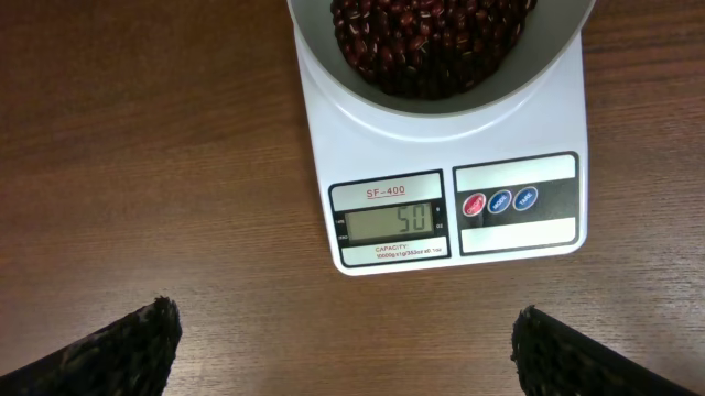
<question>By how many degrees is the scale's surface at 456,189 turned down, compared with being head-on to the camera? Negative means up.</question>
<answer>13</answer>
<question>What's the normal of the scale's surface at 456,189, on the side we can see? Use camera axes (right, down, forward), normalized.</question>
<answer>(-0.11, 0.25, -0.96)</answer>
